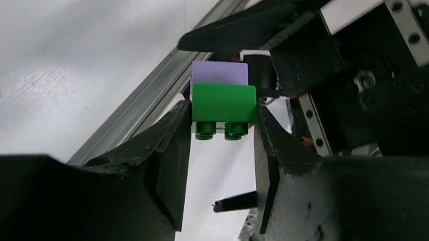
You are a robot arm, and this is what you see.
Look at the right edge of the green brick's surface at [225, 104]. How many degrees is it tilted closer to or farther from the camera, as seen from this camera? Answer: 9° farther from the camera.
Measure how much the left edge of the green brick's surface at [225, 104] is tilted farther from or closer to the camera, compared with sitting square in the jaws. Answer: 11° closer to the camera.
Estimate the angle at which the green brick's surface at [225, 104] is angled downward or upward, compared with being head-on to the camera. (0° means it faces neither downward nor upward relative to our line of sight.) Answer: 13° upward.
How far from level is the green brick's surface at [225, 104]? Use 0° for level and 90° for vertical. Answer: 55°.
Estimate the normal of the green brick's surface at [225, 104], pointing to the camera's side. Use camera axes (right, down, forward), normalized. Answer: x=0.12, y=-0.17, z=-0.98
